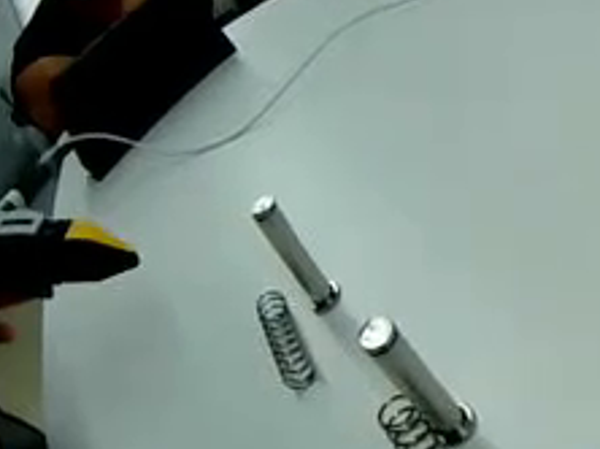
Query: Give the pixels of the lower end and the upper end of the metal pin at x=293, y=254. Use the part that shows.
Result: x=332, y=305 and x=257, y=201
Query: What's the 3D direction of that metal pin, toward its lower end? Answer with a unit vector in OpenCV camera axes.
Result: x=0.50, y=0.69, z=0.52
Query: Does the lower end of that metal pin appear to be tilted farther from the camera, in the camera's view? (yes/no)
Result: Yes.
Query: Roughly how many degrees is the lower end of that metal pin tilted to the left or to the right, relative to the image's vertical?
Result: Right by 36°.
